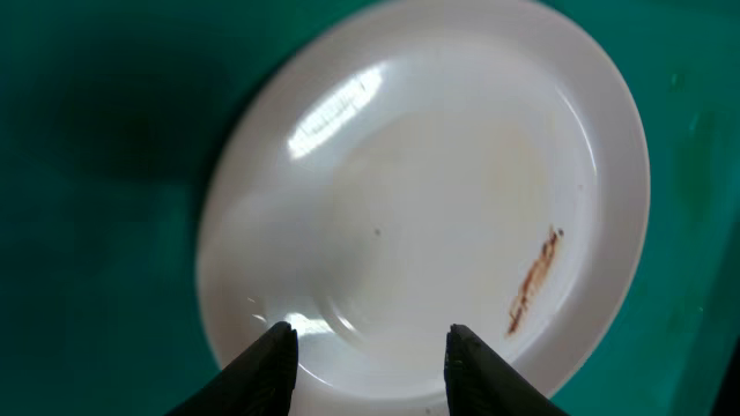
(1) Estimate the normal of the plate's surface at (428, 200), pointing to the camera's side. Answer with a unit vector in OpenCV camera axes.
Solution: (0.31, 0.26, -0.92)
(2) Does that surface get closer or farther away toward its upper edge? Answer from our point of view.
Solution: Closer
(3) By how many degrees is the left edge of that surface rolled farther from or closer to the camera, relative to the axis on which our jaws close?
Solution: Closer to the camera by 18°
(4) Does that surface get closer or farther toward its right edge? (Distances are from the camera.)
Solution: Farther
